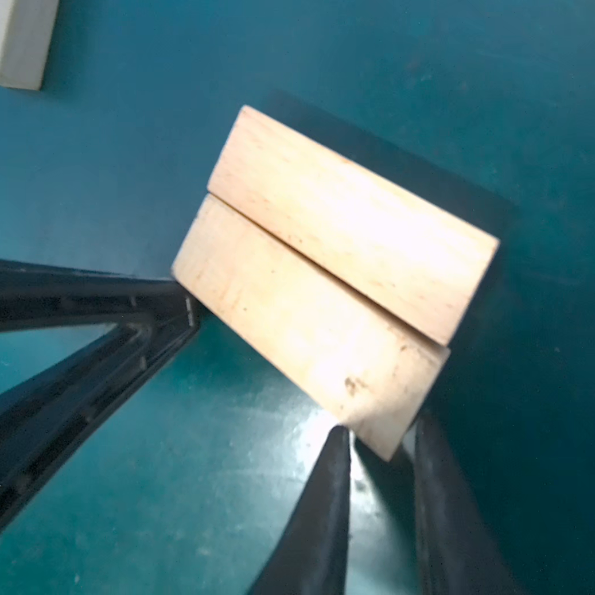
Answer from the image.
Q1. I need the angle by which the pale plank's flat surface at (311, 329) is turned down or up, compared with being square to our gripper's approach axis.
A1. 34° up.

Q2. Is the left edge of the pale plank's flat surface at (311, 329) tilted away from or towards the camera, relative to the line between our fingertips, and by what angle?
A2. 18° away from the camera.

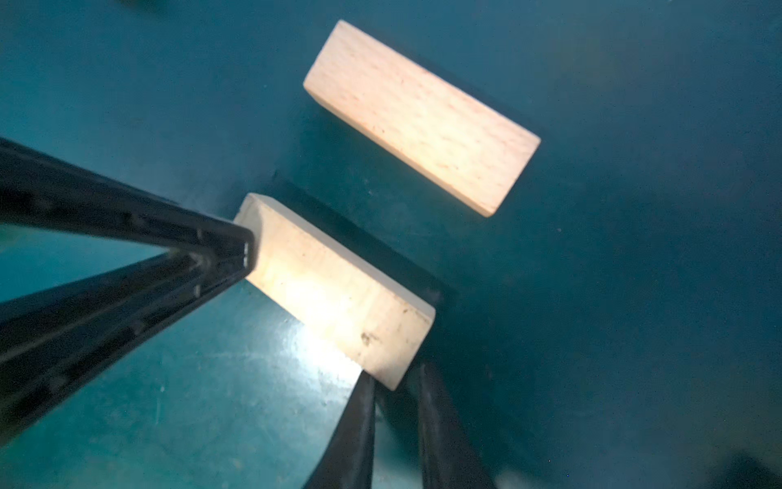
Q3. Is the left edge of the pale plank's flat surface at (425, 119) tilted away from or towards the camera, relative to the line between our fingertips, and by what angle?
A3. 10° away from the camera.

